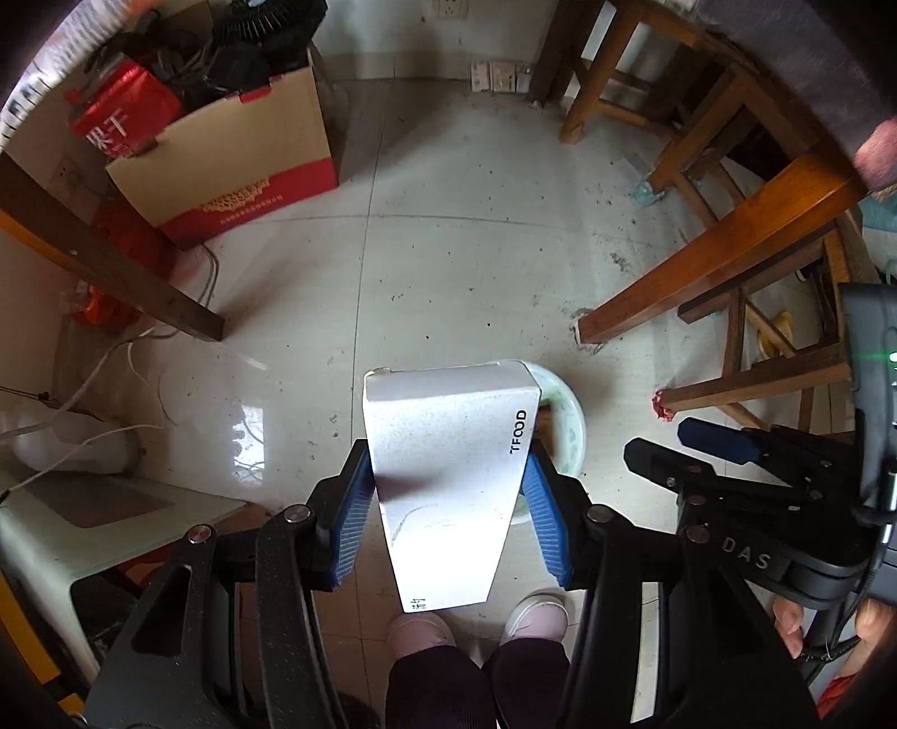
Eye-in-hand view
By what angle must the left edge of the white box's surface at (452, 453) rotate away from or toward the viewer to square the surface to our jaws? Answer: Turn it away from the viewer by 6°.
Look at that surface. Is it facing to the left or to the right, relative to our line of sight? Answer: Right.
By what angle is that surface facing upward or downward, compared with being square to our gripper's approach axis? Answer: Down by 6°.
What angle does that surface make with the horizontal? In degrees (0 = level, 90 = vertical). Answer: 33°.
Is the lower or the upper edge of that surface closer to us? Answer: Upper.
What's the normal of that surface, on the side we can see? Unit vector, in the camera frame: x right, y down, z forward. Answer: (0.12, 0.37, -0.92)
